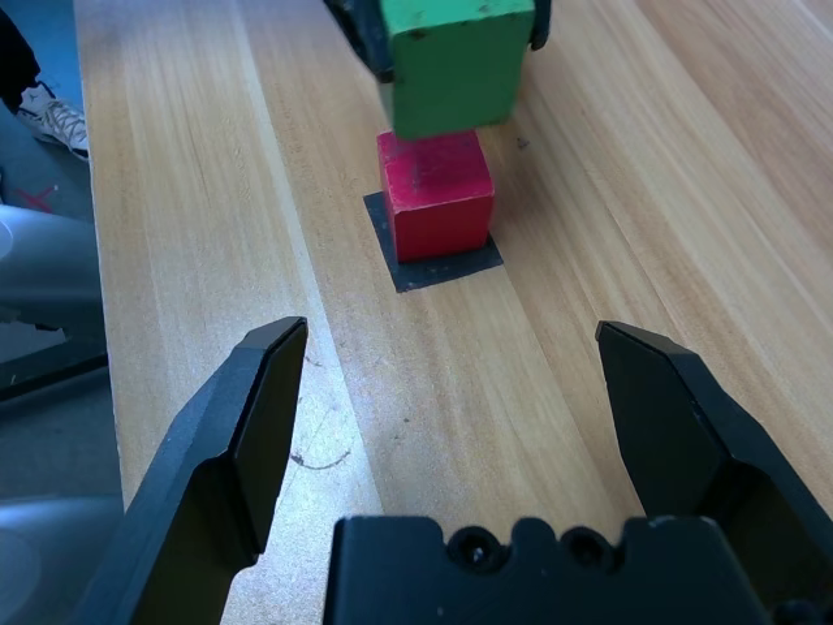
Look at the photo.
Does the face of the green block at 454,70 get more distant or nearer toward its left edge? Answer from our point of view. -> nearer
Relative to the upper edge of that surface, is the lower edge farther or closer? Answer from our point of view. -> farther
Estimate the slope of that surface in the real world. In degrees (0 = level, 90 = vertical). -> 86 deg
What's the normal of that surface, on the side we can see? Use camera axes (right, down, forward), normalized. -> x=0.22, y=0.86, z=-0.46
